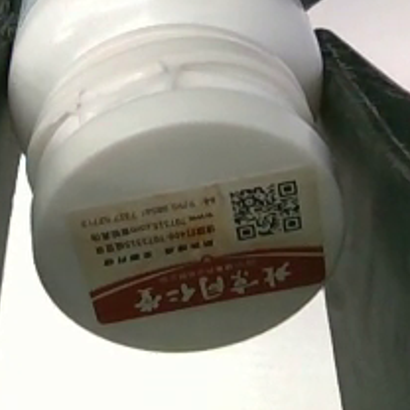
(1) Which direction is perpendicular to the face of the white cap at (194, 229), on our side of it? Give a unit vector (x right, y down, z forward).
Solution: [0.14, 0.67, -0.73]
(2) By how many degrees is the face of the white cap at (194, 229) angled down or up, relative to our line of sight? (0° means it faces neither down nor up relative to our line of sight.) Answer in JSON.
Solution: {"direction": "down", "degrees": 44}
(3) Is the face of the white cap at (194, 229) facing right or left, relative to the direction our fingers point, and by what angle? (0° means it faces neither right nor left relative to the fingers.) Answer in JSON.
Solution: {"direction": "right", "degrees": 7}
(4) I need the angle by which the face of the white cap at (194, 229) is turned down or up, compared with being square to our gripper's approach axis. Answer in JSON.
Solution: {"direction": "up", "degrees": 26}
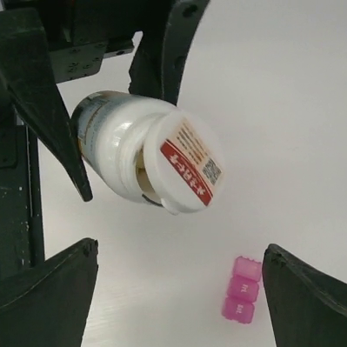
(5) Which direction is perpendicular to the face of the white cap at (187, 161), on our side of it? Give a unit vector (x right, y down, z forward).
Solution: [0.61, -0.13, -0.78]
